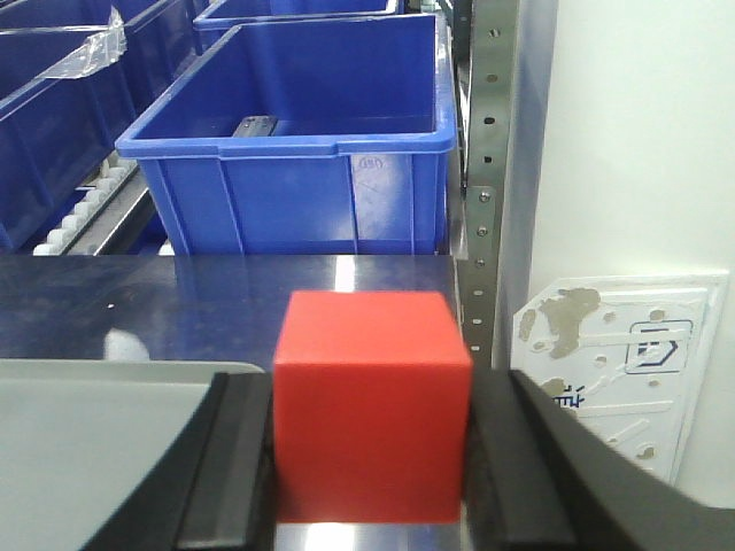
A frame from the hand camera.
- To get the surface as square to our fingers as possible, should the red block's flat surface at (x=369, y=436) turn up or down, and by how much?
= turn it 4° up
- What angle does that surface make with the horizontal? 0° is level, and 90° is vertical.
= 88°
